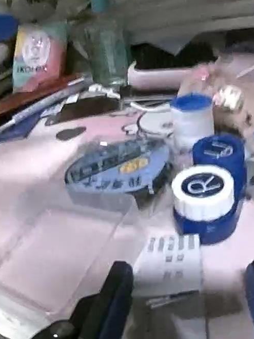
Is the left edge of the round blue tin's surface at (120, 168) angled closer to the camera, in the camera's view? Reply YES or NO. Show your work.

Normal (right, down, forward): x=-0.22, y=-0.81, z=-0.54
Result: NO

